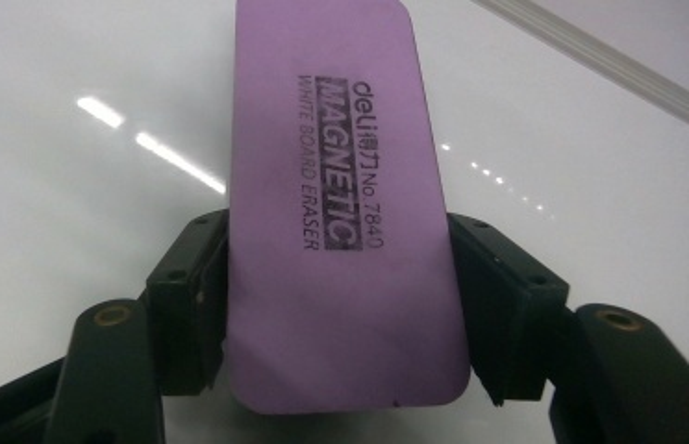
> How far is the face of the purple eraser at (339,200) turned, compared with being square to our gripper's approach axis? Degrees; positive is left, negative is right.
-7
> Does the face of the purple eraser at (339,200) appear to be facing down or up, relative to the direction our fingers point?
up
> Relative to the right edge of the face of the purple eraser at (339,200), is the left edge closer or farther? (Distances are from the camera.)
closer
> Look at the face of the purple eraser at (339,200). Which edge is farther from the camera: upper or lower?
upper
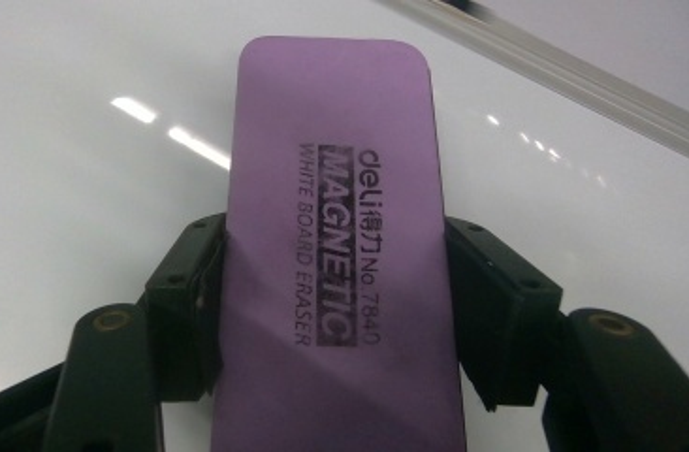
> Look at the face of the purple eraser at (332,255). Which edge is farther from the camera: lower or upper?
upper
